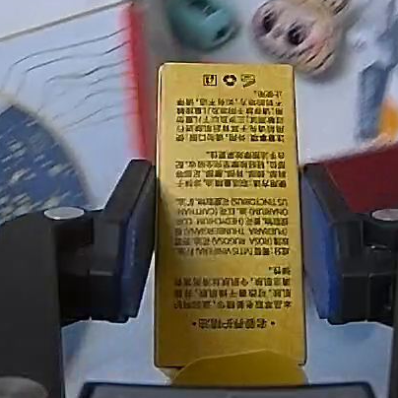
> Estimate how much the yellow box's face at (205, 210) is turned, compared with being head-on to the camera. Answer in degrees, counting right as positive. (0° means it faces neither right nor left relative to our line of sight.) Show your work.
Normal (right, down, forward): x=0.00, y=-0.30, z=-0.95
Result: 0
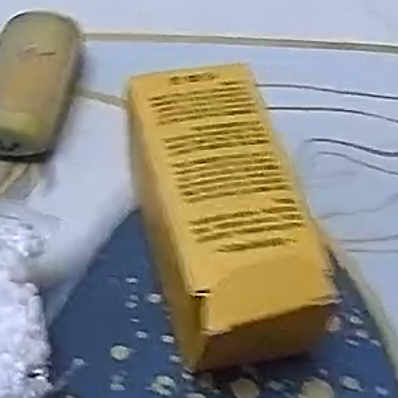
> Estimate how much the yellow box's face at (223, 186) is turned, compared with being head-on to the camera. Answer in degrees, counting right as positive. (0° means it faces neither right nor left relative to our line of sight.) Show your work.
Normal (right, down, forward): x=0.02, y=-0.68, z=-0.73
Result: 3
